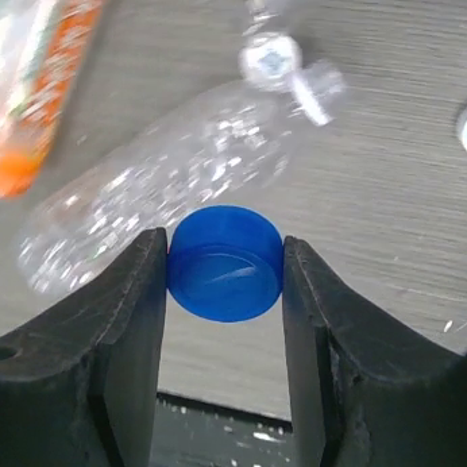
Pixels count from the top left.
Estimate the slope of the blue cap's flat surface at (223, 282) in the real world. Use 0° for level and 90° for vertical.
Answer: 14°
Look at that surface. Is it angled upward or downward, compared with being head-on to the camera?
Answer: downward
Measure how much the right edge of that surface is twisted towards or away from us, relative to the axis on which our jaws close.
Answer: towards us by 3°
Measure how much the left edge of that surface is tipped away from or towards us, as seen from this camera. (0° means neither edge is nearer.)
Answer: away from us by 5°
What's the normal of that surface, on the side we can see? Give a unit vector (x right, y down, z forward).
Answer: [-0.06, 0.56, -0.83]
